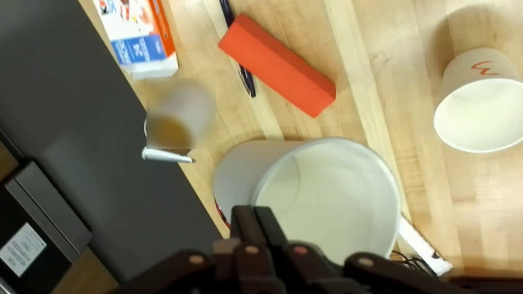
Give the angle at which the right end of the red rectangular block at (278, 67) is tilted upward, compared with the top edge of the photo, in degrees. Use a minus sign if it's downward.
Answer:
-39
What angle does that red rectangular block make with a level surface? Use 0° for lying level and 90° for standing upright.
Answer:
3°.
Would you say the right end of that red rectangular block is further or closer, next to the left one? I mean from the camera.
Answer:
Further.
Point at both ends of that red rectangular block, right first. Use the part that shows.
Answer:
(327, 107) and (229, 27)
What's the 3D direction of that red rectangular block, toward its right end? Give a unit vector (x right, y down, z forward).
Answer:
(0.76, 0.59, 0.26)
